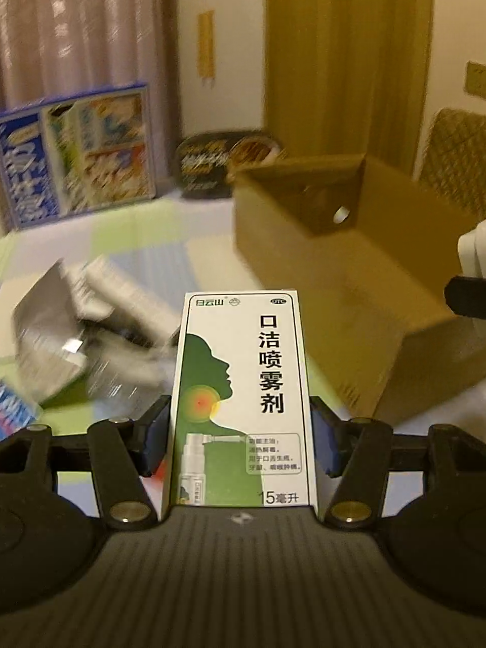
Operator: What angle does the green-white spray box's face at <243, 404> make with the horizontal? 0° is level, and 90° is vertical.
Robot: 8°
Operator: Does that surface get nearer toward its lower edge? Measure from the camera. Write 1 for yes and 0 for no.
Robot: 1
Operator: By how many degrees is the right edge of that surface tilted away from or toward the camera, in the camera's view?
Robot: Toward by 2°
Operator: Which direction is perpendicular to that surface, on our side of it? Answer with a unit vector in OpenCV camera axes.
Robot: x=-0.03, y=-0.63, z=-0.77
